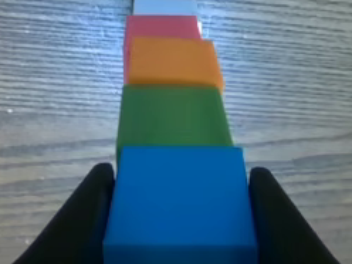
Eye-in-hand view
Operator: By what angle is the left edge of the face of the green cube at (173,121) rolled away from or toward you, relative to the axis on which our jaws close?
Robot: 4 deg toward me
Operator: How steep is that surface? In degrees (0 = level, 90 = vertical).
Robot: 82 deg
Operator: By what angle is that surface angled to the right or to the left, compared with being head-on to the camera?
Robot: 1 deg to the right
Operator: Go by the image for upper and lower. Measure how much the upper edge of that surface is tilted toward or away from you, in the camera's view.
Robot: 48 deg away from me
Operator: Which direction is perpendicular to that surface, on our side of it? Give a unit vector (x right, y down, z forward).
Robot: [0.02, -0.73, -0.68]
